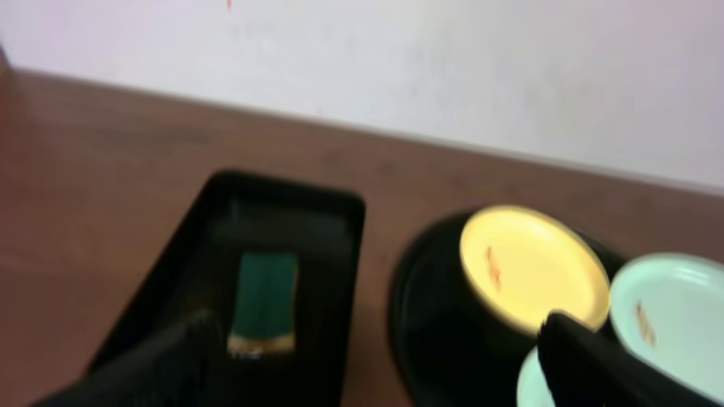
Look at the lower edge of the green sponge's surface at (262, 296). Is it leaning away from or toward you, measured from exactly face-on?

Toward.

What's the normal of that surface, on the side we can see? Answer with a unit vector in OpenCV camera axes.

(0.17, -0.69, -0.70)

